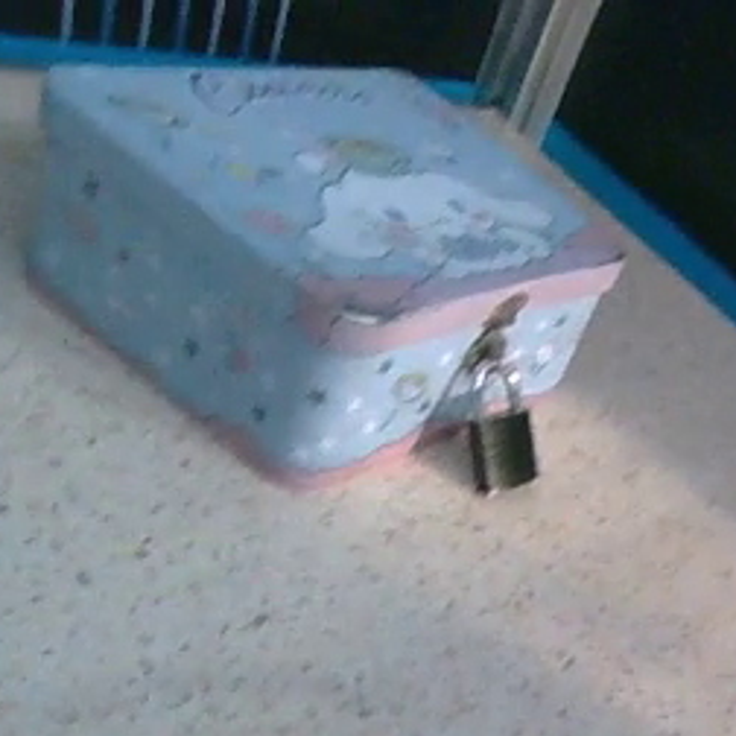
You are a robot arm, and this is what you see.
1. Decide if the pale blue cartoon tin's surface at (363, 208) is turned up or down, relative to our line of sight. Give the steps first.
Normal (right, down, forward): [0.31, -0.78, -0.54]
Result: Up
